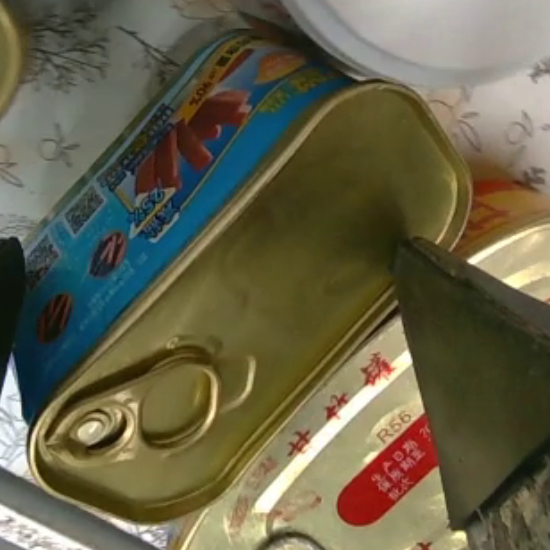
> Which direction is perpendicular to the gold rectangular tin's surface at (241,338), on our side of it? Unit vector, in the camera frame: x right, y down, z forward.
(0.47, 0.44, -0.76)
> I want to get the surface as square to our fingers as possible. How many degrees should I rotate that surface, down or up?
Turn it 29° down.
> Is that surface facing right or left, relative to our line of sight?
Right.
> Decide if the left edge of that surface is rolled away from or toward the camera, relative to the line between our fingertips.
Toward the camera.
